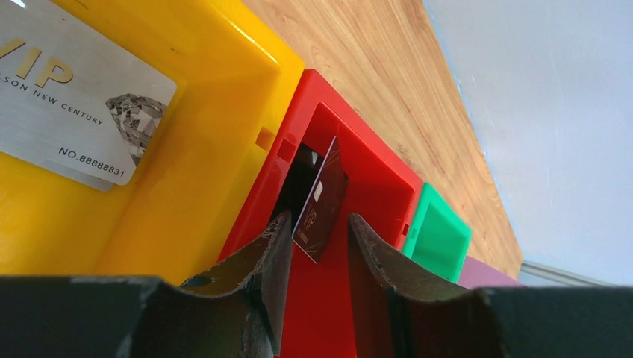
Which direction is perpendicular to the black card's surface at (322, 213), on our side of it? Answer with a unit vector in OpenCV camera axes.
(0.84, 0.33, -0.42)
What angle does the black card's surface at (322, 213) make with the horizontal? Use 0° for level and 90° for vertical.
21 degrees
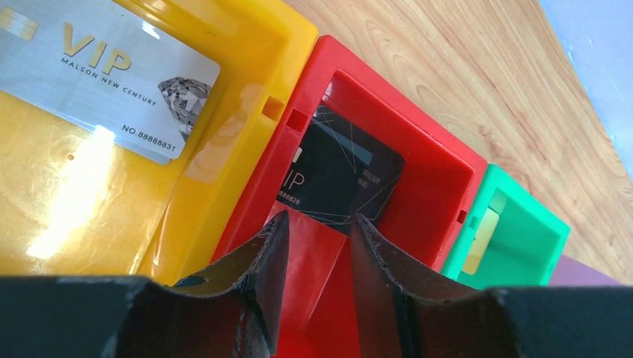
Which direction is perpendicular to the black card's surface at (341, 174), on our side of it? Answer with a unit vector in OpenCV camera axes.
(0.46, 0.16, -0.87)
